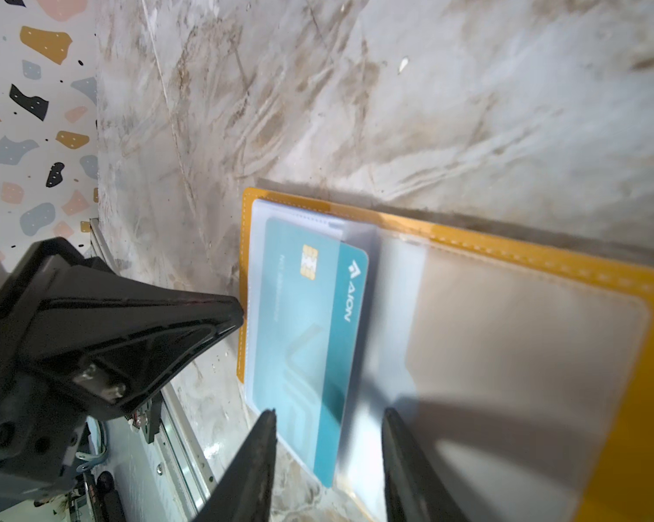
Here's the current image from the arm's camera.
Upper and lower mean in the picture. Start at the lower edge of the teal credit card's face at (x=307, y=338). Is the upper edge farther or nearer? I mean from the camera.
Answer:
Nearer
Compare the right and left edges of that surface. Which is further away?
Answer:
Left
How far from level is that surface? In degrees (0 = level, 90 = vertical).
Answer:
1°
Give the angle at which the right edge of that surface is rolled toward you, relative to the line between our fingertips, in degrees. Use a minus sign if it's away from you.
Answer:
44
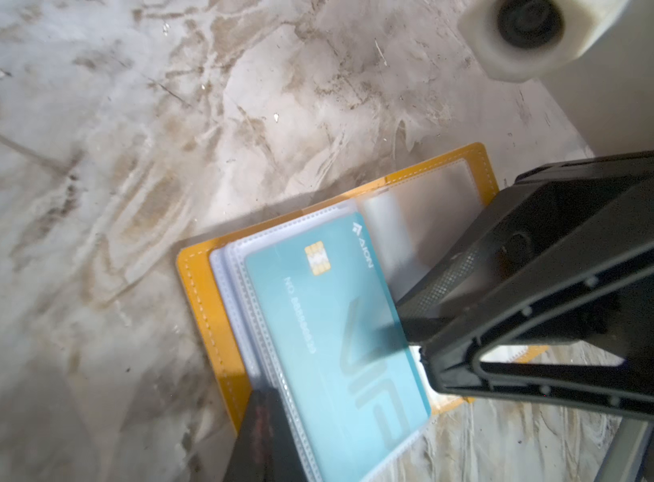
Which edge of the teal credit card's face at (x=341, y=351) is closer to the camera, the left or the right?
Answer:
Left
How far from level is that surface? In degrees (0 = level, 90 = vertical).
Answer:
7°
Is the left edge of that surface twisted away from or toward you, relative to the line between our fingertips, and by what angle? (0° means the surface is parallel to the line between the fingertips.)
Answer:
19° toward
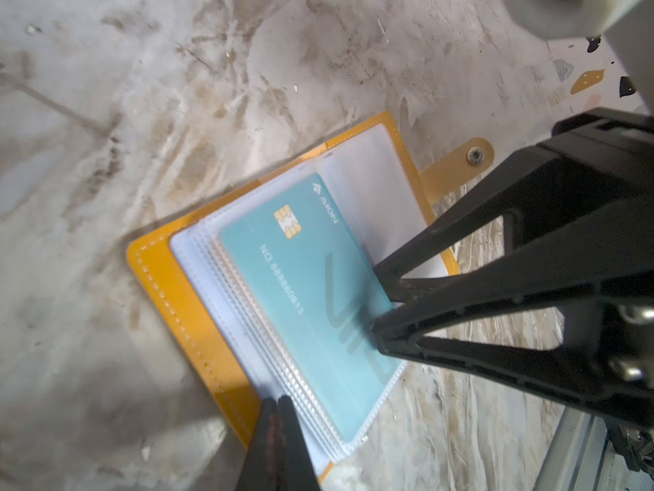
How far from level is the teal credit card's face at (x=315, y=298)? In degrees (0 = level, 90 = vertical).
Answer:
0°
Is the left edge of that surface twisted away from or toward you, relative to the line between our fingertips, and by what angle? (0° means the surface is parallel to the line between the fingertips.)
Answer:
29° toward
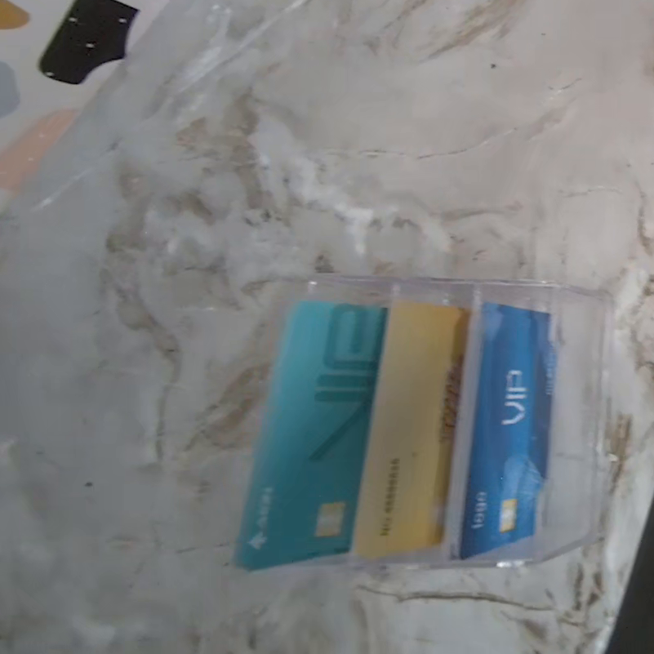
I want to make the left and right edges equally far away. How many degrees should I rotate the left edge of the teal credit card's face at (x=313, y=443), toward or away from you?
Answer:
Turn it 8° away from me
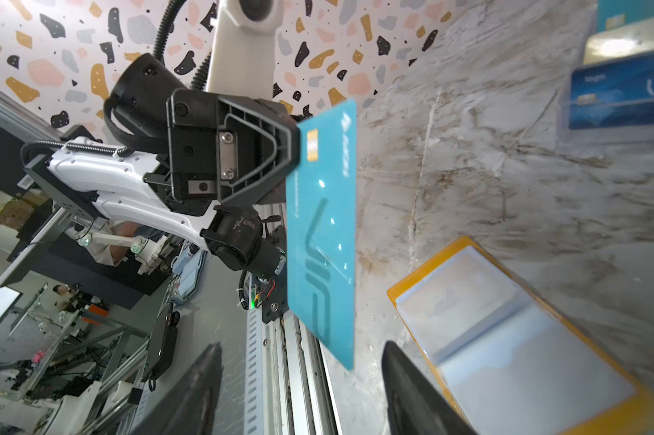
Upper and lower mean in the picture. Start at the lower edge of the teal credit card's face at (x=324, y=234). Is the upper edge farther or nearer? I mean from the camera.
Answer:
Nearer
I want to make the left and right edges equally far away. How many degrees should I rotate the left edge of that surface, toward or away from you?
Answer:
Turn it 56° toward me
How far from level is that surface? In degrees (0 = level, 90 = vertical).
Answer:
39°
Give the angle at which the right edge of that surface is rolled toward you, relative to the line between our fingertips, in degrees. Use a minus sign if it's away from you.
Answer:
62
